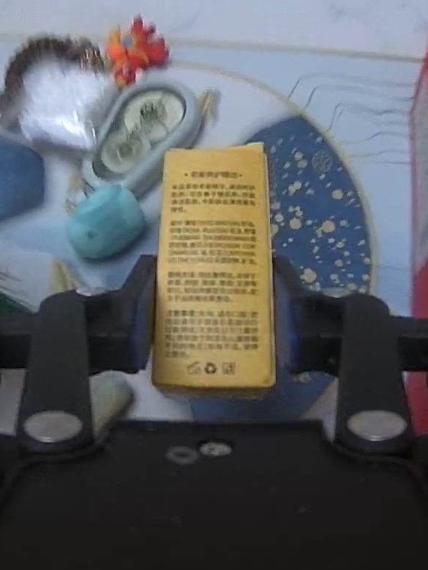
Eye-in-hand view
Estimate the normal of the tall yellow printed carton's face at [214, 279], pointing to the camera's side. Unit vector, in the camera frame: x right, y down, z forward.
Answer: x=-0.01, y=-0.34, z=-0.94
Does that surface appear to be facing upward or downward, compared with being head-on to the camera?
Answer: upward
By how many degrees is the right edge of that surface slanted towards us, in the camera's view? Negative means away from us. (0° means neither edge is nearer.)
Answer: 0
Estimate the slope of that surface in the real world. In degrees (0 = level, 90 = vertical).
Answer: 3°
